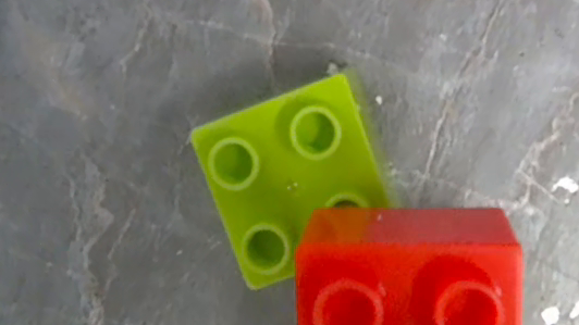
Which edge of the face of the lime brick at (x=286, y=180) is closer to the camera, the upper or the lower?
upper
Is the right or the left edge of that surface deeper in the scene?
left
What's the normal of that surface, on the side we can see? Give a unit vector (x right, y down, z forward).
[-0.18, 0.20, -0.96]
